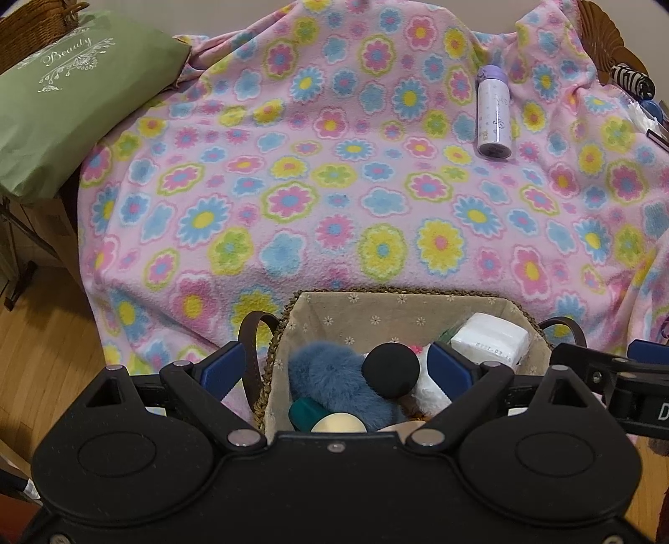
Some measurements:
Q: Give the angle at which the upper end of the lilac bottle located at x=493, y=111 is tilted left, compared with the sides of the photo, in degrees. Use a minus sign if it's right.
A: 2
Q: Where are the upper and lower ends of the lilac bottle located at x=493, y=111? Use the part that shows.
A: x=490, y=64 and x=494, y=159
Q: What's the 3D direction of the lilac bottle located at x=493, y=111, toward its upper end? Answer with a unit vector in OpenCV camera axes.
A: [0.16, -0.99, 0.00]
